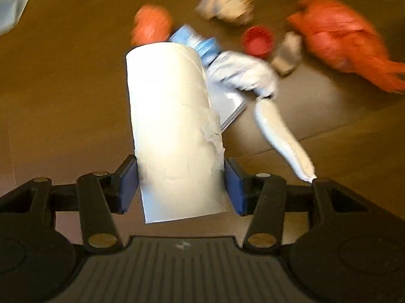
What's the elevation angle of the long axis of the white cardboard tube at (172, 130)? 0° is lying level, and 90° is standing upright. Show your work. Ends: upper (161, 42); lower (185, 218)
Axis, lower to upper (right, down, forward): x=-0.15, y=-0.98, z=0.09
Up: x=-0.22, y=-0.01, z=-0.98
Result: 3 degrees
